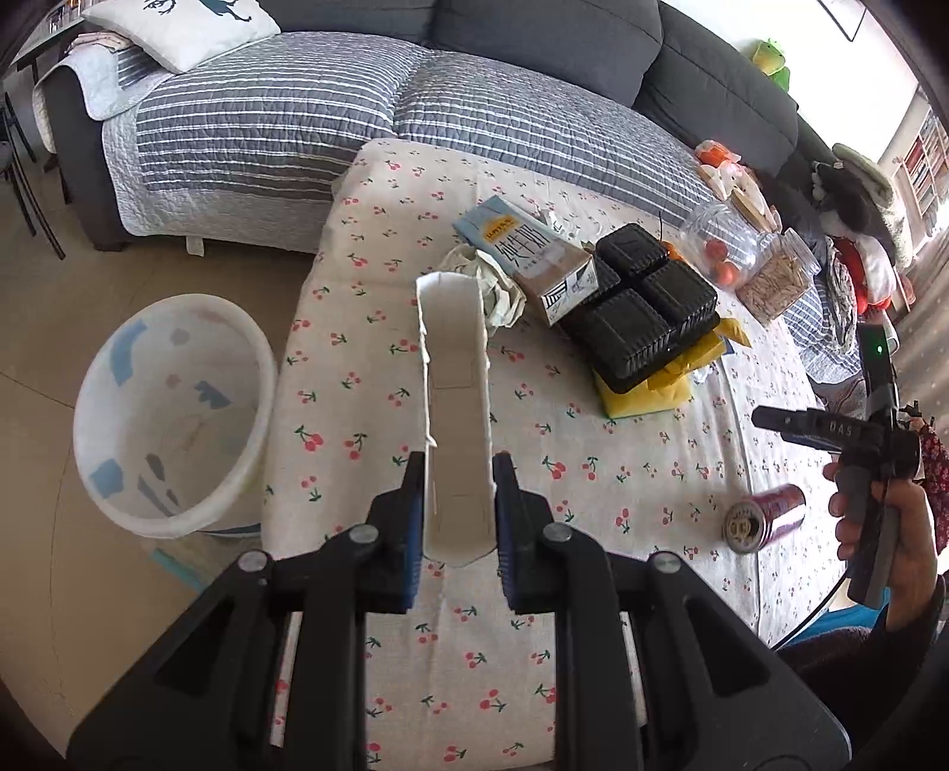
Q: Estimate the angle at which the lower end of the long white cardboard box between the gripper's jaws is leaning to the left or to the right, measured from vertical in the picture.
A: To the right by 3 deg.
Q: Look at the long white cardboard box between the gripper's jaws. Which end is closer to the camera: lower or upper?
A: The lower end.
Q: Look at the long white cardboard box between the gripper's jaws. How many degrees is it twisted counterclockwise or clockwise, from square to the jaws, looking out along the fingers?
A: Counterclockwise by 4 deg.
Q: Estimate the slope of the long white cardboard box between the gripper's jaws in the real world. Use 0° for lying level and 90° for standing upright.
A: 7 deg.
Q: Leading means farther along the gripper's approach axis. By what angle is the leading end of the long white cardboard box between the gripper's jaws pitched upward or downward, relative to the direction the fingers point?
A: Upward by 54 deg.
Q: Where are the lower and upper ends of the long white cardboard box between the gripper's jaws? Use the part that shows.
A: (x=465, y=567) and (x=451, y=269)
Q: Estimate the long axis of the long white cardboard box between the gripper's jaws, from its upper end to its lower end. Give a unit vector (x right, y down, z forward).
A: [0.06, 0.94, -0.32]
